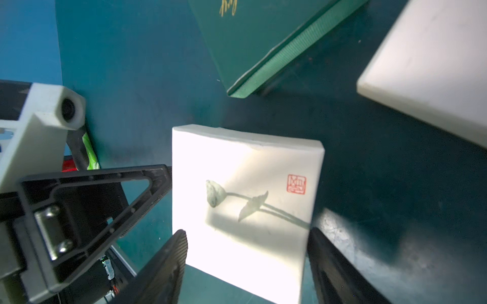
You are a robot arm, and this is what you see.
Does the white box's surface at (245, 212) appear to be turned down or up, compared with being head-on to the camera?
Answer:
down
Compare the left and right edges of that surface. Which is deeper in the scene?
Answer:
left
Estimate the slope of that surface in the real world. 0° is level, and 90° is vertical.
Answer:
13°
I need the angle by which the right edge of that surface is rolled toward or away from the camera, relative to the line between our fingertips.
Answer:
20° toward
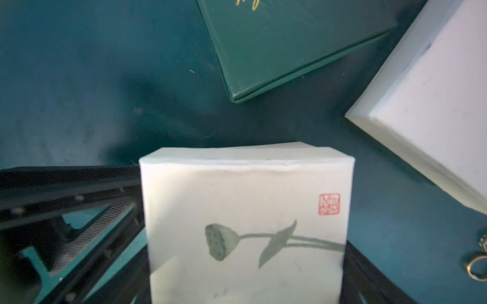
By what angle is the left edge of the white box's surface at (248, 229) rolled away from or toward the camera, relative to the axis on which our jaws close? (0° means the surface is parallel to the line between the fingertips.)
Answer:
2° toward
